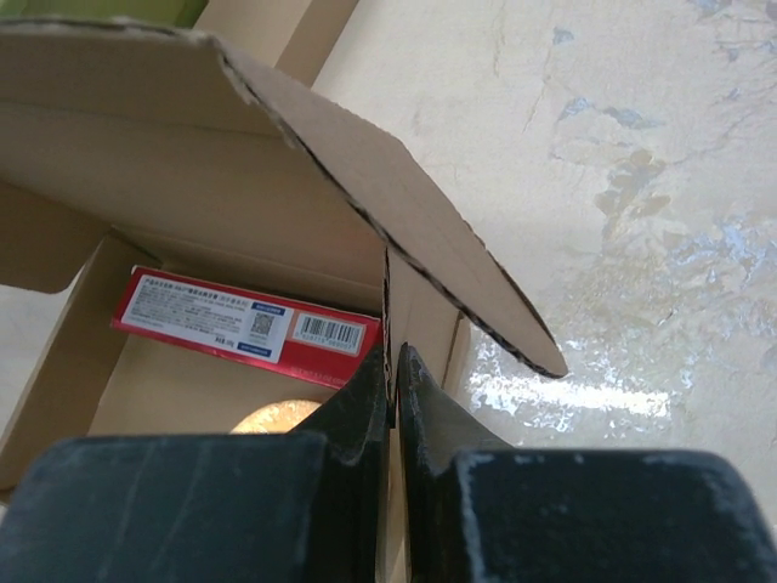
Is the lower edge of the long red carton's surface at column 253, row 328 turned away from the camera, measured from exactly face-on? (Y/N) N
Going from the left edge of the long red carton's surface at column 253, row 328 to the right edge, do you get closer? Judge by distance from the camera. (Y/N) Y
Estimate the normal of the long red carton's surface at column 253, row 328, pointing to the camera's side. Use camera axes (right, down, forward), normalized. x=-0.19, y=-0.29, z=-0.94
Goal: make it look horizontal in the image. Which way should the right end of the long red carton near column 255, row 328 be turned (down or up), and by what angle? turn it 15° up
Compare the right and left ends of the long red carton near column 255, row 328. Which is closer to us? the right end
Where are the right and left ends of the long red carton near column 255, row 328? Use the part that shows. column 375, row 360 and column 121, row 293
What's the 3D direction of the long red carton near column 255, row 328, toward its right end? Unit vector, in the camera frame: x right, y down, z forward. x=0.94, y=0.21, z=-0.25
